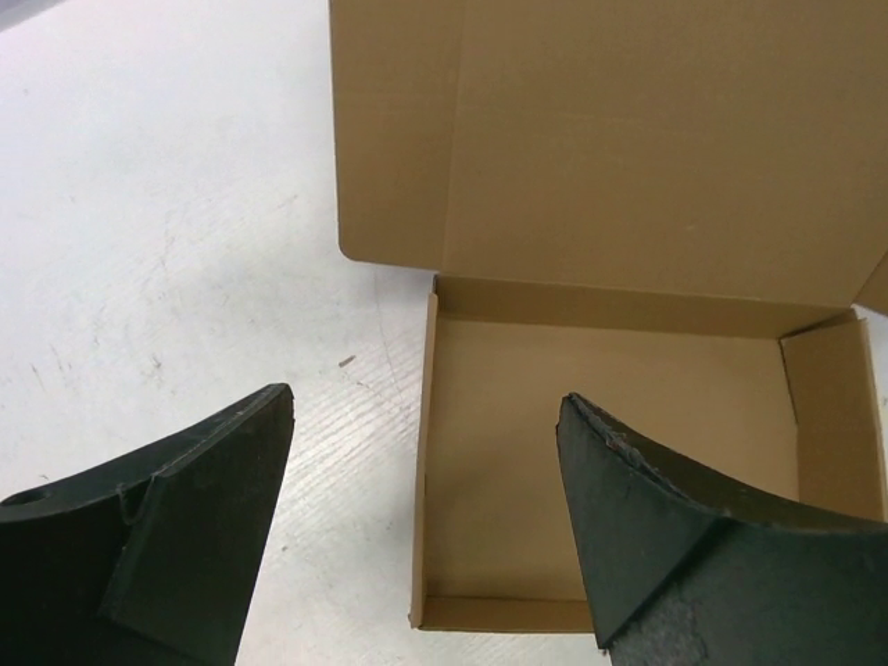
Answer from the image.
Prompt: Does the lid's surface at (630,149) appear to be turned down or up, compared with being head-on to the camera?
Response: down

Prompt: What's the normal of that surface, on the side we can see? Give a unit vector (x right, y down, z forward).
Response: (-0.01, 0.62, -0.79)

